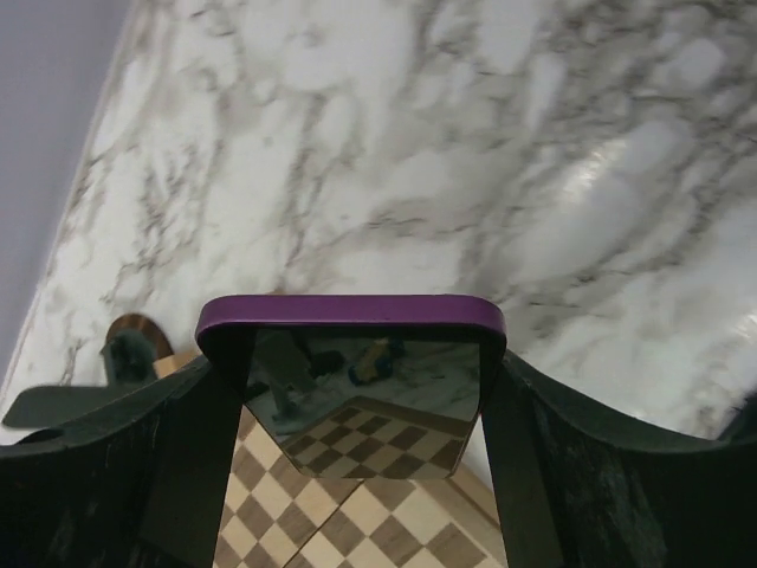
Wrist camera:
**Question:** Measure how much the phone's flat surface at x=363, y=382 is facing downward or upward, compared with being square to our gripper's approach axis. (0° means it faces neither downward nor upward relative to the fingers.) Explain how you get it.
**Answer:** Normal (right, down, forward): x=-0.05, y=0.80, z=-0.59
Fingers: x=0.00, y=-0.76, z=0.65
Result: 4 degrees downward.

